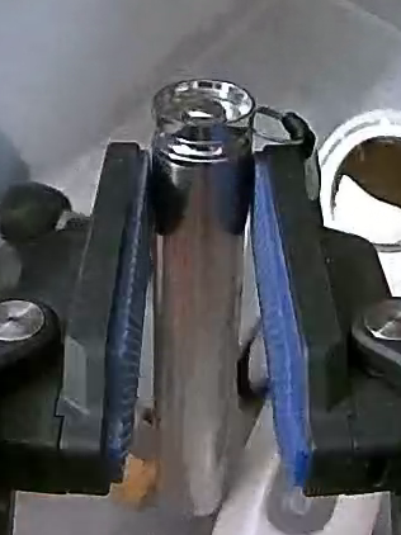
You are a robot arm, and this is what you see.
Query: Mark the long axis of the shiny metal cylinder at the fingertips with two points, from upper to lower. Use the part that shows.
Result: <202, 80> and <193, 514>
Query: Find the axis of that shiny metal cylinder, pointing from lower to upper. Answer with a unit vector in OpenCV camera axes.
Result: x=0.02, y=-0.79, z=-0.61
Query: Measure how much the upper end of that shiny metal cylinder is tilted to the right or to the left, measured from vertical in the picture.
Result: Right by 1 deg.
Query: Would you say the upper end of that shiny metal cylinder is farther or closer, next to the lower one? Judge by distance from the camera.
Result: Closer.
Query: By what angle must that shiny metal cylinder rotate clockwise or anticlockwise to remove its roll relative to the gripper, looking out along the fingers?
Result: 0 deg.
